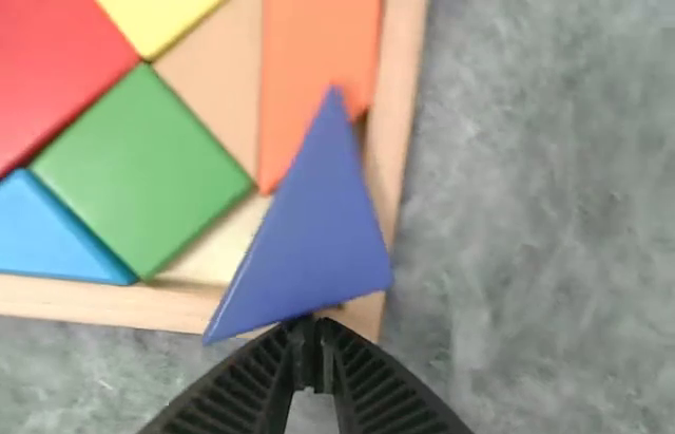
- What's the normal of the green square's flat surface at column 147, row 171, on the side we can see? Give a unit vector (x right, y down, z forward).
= (0.12, 0.11, -0.99)
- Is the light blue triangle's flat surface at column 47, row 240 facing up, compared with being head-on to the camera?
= No
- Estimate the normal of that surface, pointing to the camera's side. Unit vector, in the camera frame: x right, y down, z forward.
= (0.08, 0.14, -0.99)
